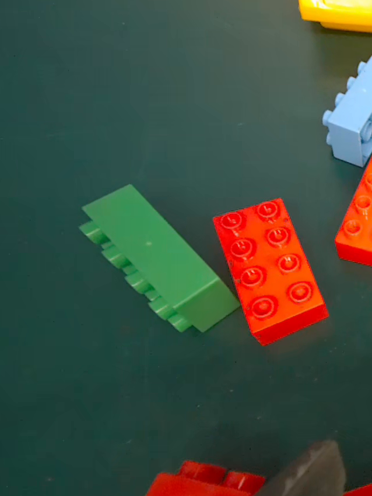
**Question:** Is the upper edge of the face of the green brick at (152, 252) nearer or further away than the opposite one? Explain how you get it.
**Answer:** Normal (right, down, forward): x=-0.34, y=-0.46, z=-0.82
Result: further away

